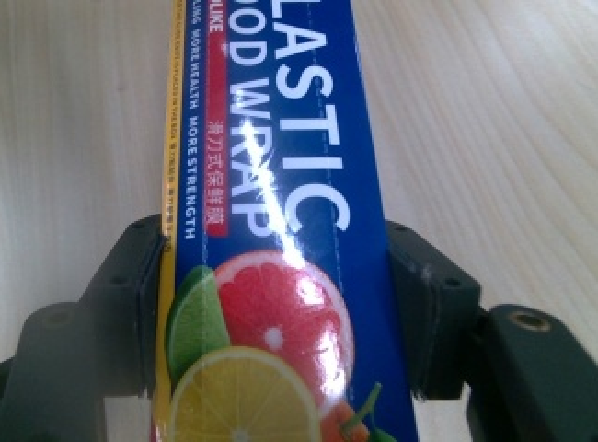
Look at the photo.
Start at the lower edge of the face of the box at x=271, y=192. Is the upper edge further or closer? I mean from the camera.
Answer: Further
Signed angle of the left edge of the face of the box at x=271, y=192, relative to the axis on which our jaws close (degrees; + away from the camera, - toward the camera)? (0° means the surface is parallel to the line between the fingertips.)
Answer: 3
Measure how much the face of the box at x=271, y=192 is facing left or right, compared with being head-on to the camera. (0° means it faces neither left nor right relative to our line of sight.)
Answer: 3 degrees right
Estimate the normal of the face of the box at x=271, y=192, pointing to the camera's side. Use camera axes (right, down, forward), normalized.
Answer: [0.12, -0.32, -0.94]
